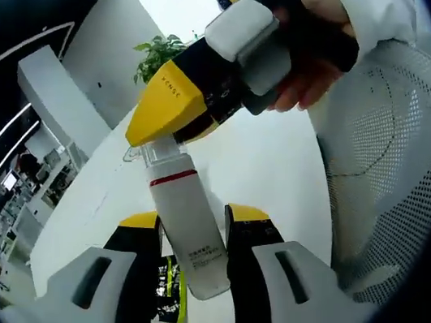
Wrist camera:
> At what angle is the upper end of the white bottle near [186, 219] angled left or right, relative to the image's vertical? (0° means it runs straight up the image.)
Left by 21 degrees
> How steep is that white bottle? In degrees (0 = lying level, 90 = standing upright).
39 degrees
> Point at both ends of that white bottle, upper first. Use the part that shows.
[159, 139] and [218, 294]
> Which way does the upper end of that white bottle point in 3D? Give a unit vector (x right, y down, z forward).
[-0.39, -0.90, 0.18]
